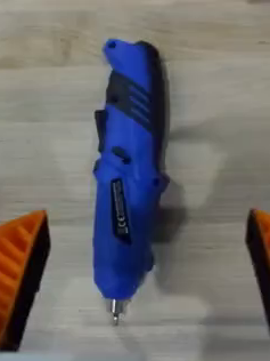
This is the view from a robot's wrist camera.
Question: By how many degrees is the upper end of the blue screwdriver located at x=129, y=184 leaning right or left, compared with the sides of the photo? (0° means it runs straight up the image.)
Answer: 6° right

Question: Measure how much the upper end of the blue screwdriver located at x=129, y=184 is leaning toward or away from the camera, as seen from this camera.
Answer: 1° away

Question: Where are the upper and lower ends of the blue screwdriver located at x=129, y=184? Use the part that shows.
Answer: x=143, y=41 and x=115, y=324

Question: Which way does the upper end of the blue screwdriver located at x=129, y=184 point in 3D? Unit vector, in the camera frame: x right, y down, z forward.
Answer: (0.10, -0.99, 0.03)

